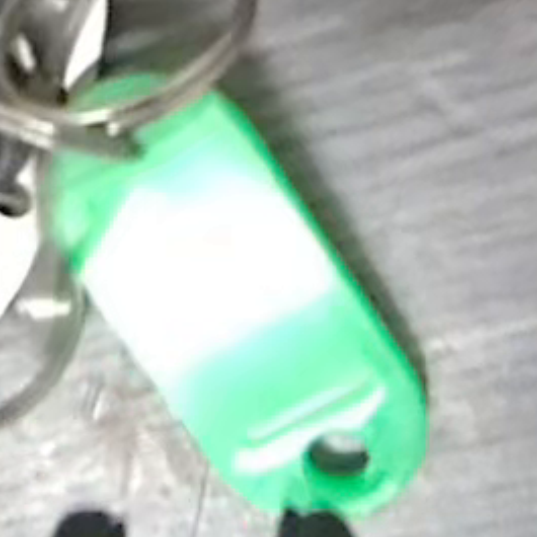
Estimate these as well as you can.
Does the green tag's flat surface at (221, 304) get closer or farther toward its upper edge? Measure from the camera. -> closer
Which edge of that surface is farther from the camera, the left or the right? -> left
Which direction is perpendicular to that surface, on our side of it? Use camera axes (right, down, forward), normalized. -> (-0.13, 0.53, -0.84)
